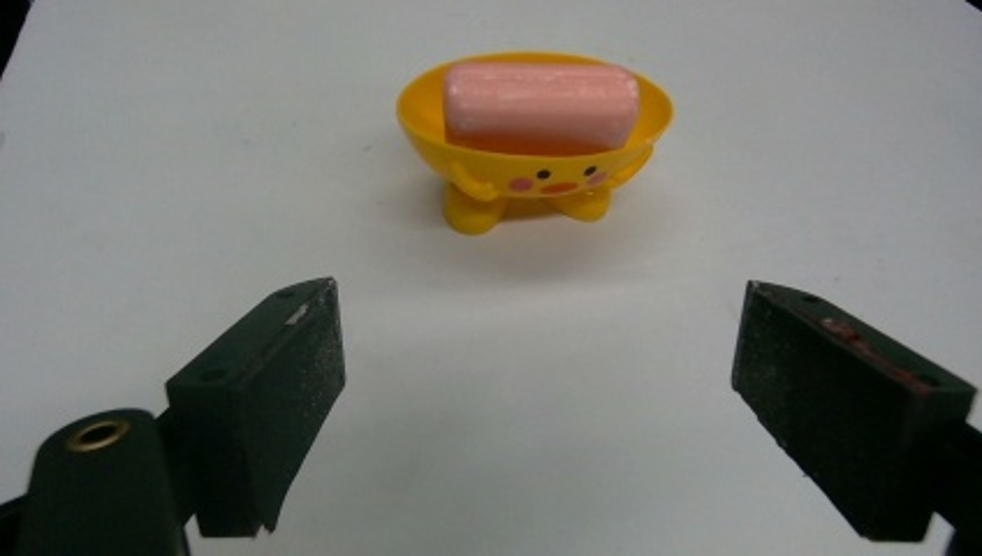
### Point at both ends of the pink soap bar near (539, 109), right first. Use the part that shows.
(638, 107) and (444, 110)

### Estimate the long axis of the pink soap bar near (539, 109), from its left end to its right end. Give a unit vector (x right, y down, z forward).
x=1.00, y=-0.04, z=0.08

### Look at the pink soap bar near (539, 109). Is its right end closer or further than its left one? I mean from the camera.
Further

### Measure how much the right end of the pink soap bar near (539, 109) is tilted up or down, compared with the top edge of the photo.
Up by 1°

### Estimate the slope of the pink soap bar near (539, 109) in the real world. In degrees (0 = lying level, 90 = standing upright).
5°

